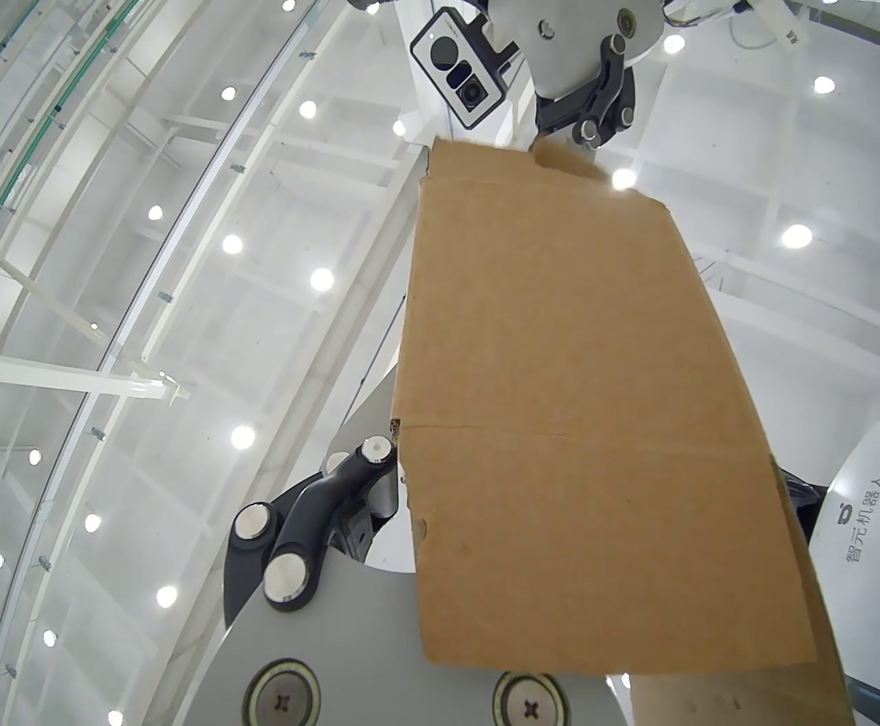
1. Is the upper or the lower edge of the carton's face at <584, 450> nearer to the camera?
the lower edge
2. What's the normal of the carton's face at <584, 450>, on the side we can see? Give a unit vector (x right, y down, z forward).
(0.02, -0.47, -0.88)
